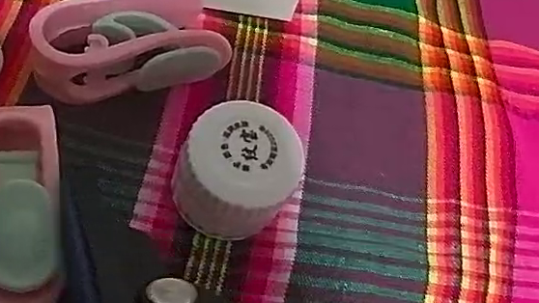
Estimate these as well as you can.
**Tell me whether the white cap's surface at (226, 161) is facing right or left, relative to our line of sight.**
Right.

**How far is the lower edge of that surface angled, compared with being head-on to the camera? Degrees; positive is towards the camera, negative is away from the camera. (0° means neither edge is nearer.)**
29

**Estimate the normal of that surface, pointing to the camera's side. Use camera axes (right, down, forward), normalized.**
(0.26, -0.49, -0.83)

